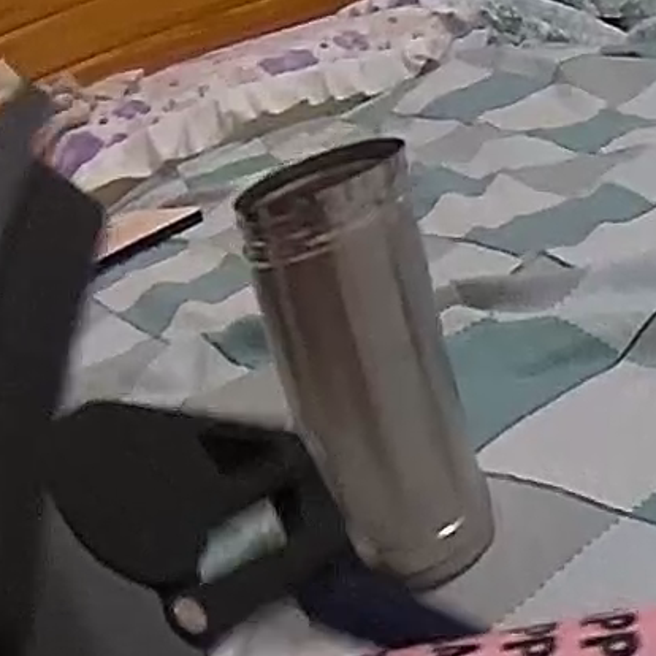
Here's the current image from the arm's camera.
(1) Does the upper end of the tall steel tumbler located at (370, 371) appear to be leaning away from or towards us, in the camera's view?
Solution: towards
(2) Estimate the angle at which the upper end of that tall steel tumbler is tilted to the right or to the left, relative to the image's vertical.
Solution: left by 18°
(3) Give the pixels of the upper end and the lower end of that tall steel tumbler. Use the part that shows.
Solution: (311, 157) and (445, 580)
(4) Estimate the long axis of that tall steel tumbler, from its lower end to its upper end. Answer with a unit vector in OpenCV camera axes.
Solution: [-0.34, -0.89, -0.29]
